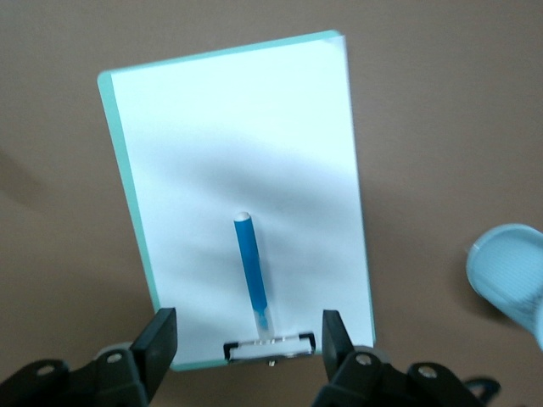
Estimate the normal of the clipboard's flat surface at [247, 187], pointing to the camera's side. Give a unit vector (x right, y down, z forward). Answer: (-0.03, 0.18, -0.98)
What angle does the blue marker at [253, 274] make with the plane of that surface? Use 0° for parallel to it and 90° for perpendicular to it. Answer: 5°.
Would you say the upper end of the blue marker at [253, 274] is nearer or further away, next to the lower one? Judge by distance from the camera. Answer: Nearer.
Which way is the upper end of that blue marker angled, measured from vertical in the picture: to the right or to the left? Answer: To the left.
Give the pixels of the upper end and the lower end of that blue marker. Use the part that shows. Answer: [240, 212] and [267, 339]
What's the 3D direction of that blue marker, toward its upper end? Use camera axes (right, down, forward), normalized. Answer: (-0.17, -0.95, -0.26)
